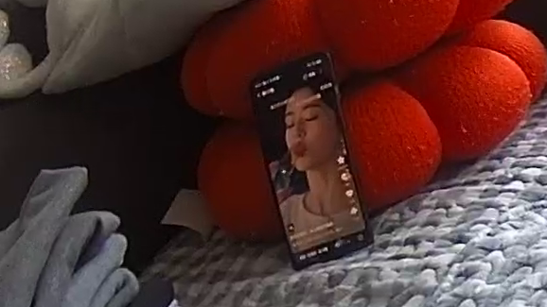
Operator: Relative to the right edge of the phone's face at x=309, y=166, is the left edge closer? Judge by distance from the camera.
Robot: no
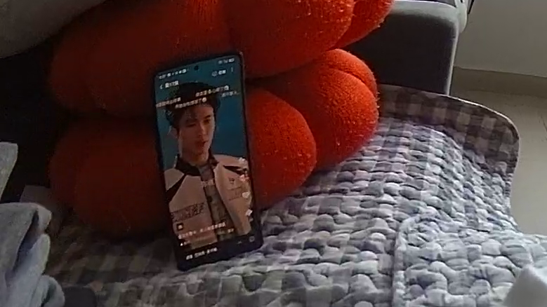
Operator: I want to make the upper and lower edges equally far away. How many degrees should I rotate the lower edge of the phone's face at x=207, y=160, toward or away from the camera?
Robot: turn it toward the camera by 3°
